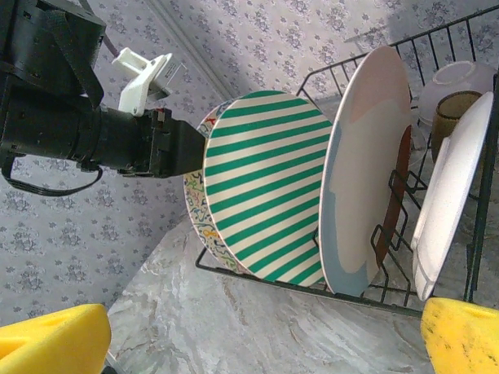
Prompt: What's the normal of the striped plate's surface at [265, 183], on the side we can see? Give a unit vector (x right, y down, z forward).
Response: [0.54, -0.20, -0.82]

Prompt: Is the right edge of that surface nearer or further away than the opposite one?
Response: further away

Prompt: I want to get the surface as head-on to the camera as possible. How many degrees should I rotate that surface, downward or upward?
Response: turn it downward by 14°

